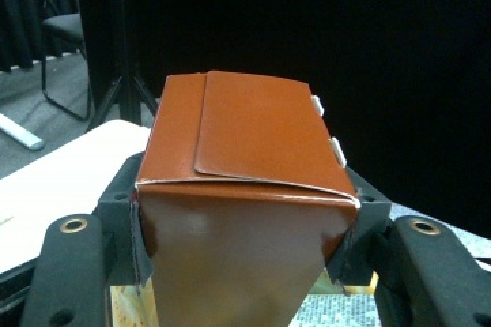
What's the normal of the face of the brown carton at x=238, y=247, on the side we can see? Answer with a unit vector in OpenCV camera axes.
(0.07, 0.57, -0.82)
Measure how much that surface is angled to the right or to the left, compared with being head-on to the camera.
right by 4 degrees
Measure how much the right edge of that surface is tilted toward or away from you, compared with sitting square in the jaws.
toward by 2 degrees
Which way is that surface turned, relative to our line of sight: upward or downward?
down
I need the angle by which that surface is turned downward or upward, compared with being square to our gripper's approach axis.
down by 18 degrees
